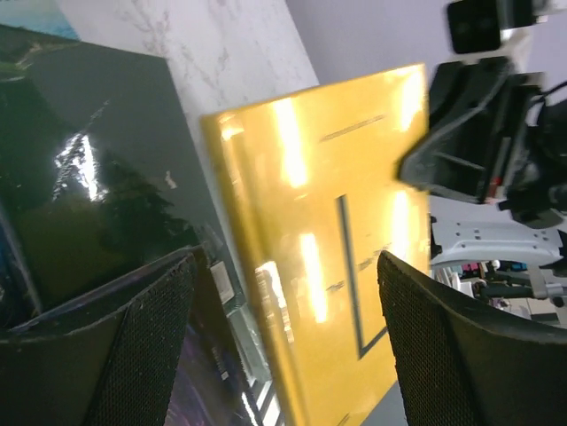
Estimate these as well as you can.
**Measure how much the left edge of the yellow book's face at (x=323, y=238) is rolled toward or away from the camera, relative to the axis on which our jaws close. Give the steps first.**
Normal (right, down, forward): x=0.63, y=0.19, z=-0.75
Line between the fingertips: x=1.00, y=-0.01, z=-0.02
Result: toward the camera by 40°

